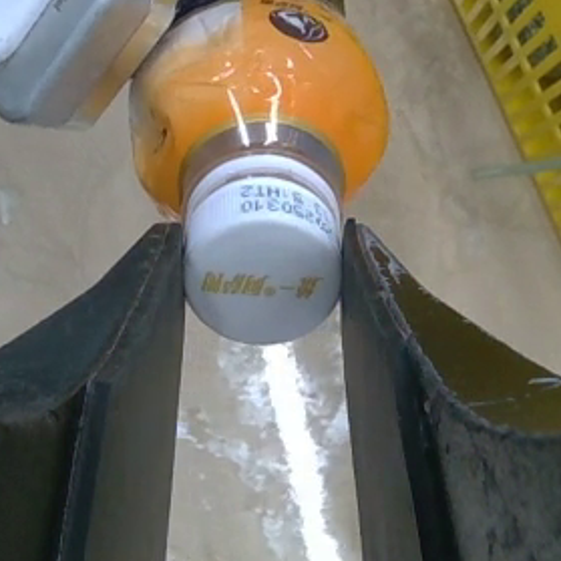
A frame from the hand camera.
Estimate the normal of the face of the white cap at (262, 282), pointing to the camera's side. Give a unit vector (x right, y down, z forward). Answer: x=0.11, y=0.63, z=-0.77
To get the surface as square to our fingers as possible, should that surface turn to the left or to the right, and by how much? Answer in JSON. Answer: {"turn": "left", "degrees": 6}
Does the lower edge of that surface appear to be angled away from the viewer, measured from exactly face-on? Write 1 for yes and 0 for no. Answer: 1
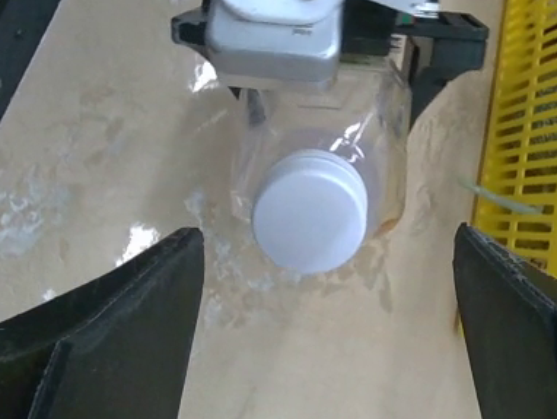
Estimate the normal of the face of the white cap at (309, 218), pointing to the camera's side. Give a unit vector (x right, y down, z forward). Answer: x=-0.11, y=0.38, z=-0.92
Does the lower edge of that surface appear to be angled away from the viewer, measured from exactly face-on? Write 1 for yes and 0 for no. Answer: 1
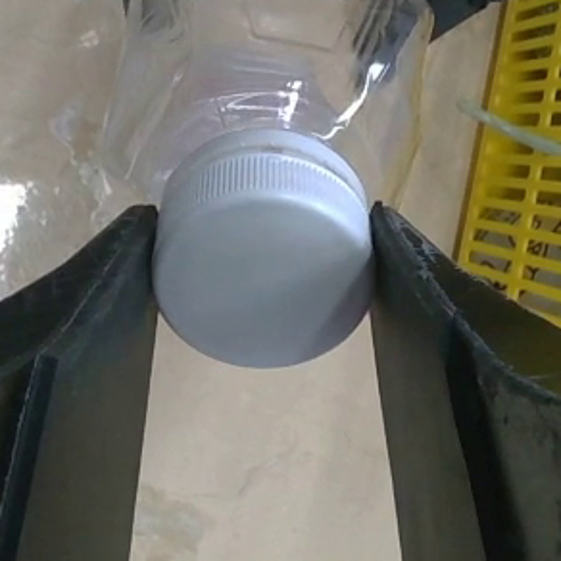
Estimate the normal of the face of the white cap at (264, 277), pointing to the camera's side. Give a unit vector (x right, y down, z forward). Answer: x=0.06, y=0.58, z=-0.81
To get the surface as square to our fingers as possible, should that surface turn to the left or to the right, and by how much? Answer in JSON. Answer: {"turn": "left", "degrees": 3}
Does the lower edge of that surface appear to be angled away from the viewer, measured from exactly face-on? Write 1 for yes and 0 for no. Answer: 1
